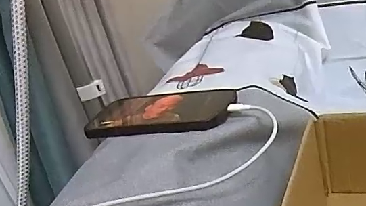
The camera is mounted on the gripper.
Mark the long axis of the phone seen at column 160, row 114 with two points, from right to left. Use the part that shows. column 237, row 109 and column 84, row 123
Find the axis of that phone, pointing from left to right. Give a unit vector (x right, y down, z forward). x=0.89, y=-0.05, z=-0.44
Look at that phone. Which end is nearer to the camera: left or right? right
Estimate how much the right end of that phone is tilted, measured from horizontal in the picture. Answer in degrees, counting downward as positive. -5
